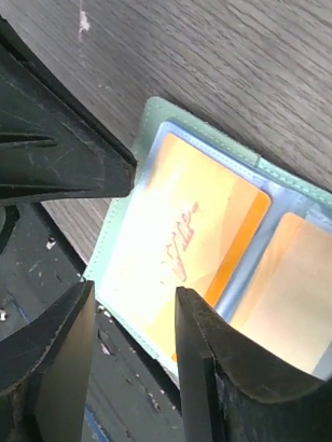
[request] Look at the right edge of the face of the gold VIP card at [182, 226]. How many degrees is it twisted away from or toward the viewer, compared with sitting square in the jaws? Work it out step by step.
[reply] Normal (right, down, forward): x=-0.66, y=0.05, z=-0.75
Line between the fingertips: x=1.00, y=0.01, z=0.06
Result: 45° toward
